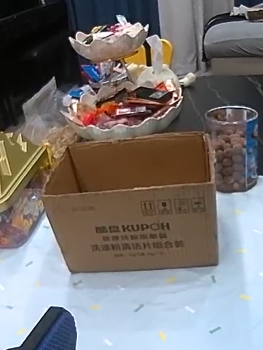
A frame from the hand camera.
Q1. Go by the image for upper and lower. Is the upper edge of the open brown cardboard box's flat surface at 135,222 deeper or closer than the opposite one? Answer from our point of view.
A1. closer

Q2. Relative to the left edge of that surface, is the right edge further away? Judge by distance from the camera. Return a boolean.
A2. false

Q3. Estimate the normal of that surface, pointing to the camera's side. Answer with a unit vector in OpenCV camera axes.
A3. [-0.13, 0.54, -0.83]

